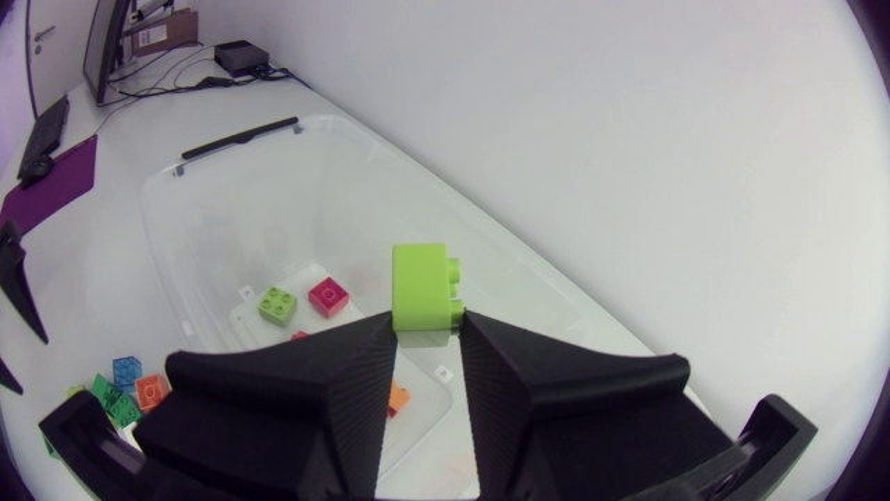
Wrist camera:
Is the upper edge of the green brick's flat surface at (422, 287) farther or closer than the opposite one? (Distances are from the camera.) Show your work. Normal (right, down, forward): [0.04, -0.44, -0.90]
Result: Farther.
